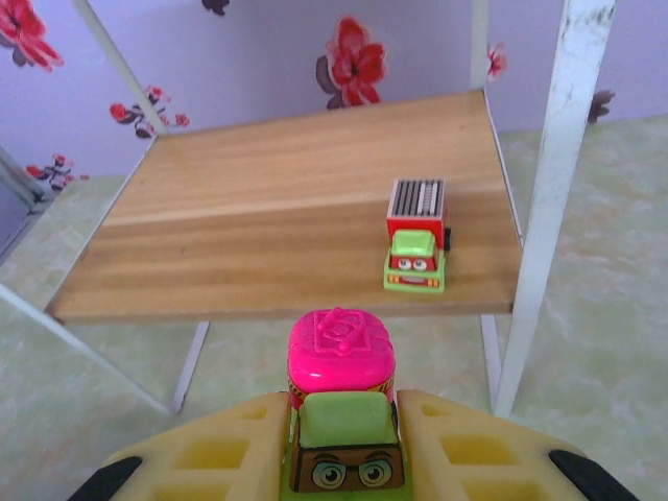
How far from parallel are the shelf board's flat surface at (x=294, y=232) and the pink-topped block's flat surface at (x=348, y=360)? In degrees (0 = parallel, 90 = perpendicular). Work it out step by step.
Normal (right, down, forward): (-0.22, -0.64, -0.73)
Other normal: (-0.01, -0.83, -0.56)
Result: 19 deg
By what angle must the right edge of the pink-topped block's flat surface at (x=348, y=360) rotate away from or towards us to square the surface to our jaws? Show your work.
Normal (right, down, forward): (-0.01, -0.83, -0.56)
Line between the fingertips: (1.00, -0.03, -0.02)
Result: turn it towards us by 1 deg
